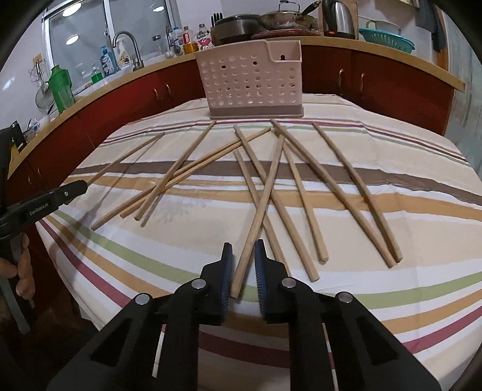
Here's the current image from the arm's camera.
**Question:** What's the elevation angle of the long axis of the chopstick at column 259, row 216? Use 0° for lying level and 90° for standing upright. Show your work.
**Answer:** Ends: lower column 231, row 297; upper column 283, row 135
Axis, upper to lower (right, down, forward): [-0.31, 0.72, -0.62]
Up: [-0.16, -0.70, -0.70]
Result: 1°

